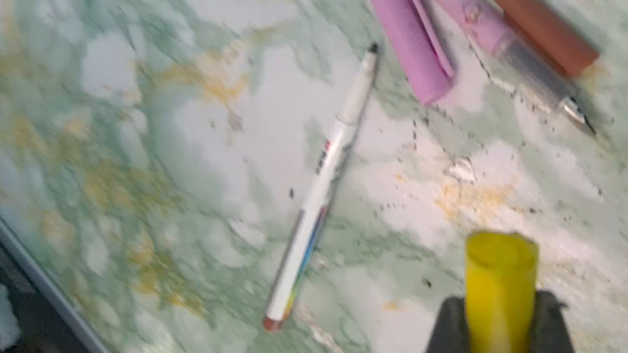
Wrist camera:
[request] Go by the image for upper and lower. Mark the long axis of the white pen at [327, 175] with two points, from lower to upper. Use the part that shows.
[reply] [268, 331] and [376, 44]
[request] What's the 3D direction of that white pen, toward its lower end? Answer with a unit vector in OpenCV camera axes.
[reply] x=-0.29, y=0.81, z=0.51
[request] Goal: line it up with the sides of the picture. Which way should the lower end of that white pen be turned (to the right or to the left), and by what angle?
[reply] turn it 21° to the right
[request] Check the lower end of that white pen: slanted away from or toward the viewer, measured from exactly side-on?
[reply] away from the viewer
